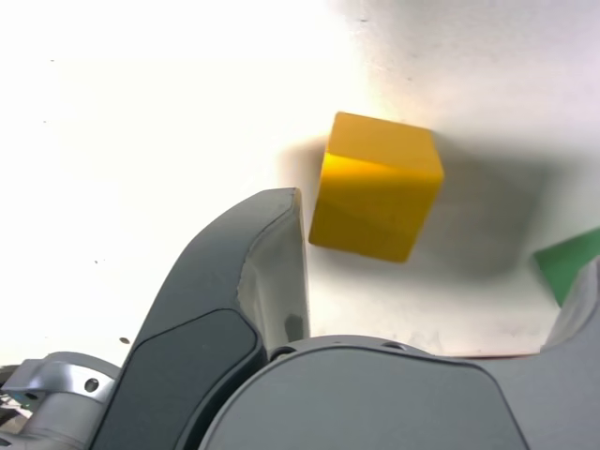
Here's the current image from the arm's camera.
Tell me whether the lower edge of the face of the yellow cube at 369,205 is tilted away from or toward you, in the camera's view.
away
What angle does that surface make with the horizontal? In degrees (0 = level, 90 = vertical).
1°
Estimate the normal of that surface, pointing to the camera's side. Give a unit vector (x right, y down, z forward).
(-0.16, 0.59, -0.79)
